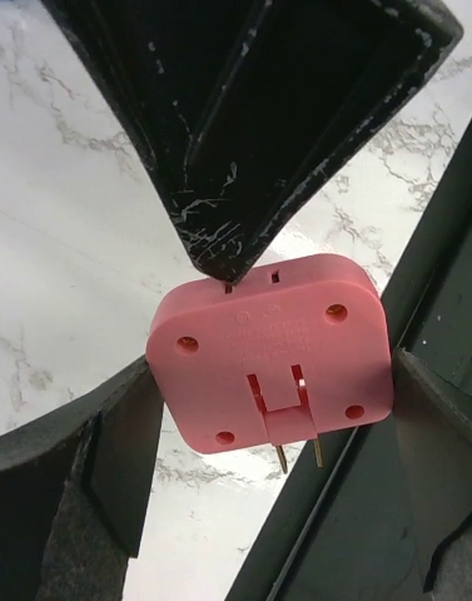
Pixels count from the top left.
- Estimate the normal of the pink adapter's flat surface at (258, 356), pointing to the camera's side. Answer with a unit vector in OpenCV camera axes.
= (-0.05, 0.50, -0.87)
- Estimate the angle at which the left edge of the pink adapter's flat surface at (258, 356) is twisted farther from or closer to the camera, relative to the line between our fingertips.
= 2° closer to the camera
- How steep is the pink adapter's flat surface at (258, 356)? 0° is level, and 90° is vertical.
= 30°
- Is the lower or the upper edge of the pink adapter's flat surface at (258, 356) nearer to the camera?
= The upper edge
